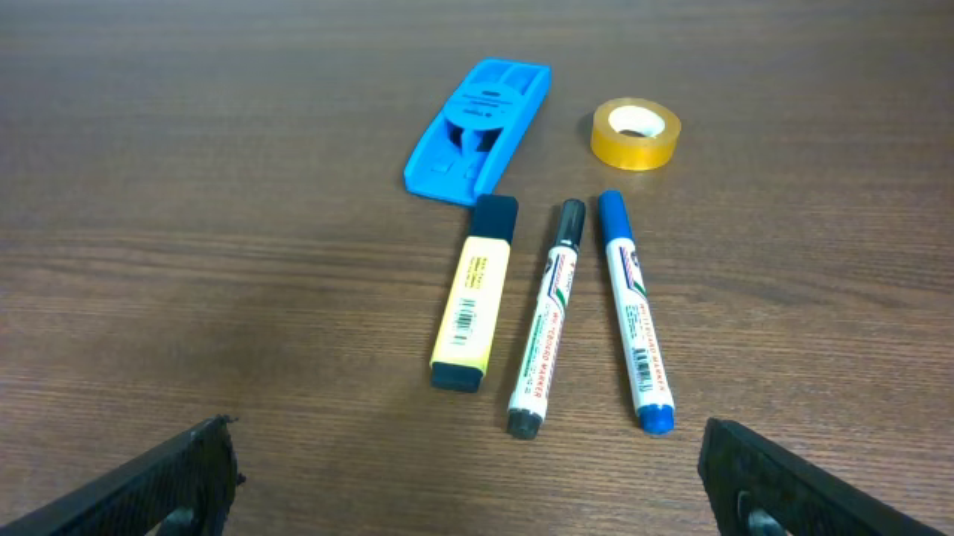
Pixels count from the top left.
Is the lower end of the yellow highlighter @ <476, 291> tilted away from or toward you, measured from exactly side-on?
toward
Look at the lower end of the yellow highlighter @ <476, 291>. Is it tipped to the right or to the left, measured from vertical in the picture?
left
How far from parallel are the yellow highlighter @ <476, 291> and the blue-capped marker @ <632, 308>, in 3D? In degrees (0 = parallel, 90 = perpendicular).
10 degrees
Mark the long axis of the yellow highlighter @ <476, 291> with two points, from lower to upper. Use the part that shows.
<452, 390> and <500, 194>
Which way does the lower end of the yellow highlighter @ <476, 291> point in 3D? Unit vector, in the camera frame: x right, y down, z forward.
[-0.19, 0.77, -0.60]
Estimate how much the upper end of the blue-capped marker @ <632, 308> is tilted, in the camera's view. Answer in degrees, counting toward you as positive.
-35
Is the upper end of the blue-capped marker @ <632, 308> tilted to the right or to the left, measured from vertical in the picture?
left
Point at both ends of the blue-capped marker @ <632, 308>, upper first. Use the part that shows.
<607, 191> and <658, 434>
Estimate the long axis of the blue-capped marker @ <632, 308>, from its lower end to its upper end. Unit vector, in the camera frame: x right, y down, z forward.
[0.03, -0.78, 0.63]
